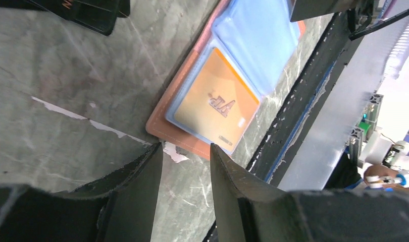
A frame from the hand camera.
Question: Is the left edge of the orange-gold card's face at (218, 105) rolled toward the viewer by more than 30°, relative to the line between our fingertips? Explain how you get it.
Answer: Normal (right, down, forward): x=0.68, y=0.36, z=-0.64
Line between the fingertips: x=1.00, y=0.01, z=0.04
Result: Yes.

